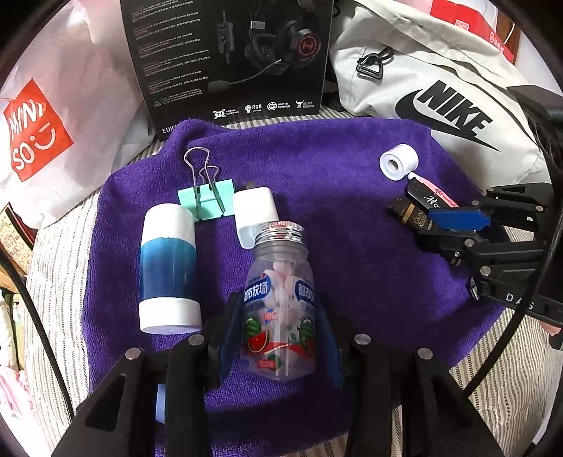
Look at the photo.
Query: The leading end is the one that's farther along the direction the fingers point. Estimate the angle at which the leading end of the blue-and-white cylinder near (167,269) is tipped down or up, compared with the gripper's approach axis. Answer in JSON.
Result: {"direction": "up", "degrees": 47}
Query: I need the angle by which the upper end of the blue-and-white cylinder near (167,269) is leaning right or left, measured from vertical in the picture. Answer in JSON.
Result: {"direction": "left", "degrees": 1}
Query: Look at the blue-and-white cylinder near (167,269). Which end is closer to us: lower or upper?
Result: The lower end
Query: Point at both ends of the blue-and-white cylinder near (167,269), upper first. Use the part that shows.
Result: (169,203) and (172,335)
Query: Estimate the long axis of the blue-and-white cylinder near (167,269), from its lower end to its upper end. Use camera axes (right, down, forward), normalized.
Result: x=-0.25, y=-0.83, z=0.51
